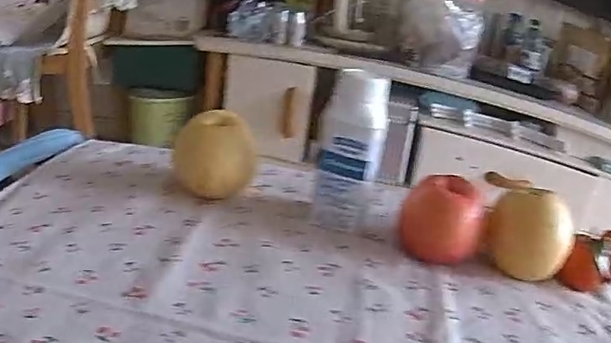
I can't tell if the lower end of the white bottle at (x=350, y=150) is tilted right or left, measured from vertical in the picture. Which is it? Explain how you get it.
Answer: Ends: lower (x=332, y=230); upper (x=366, y=71)
Result: left
